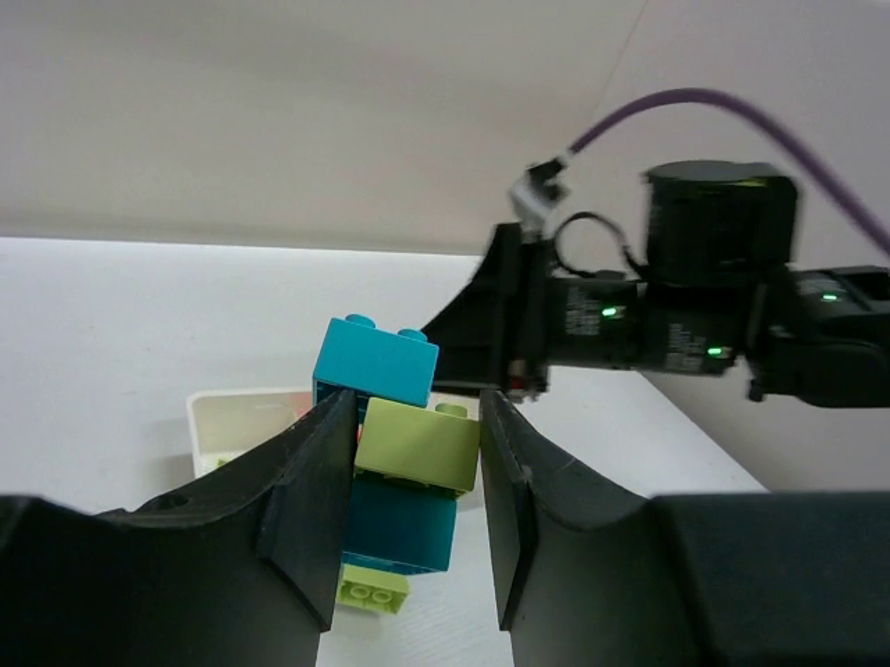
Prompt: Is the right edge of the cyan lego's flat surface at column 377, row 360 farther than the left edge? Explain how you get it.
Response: Normal (right, down, forward): (0.30, -0.40, -0.87)
Result: yes

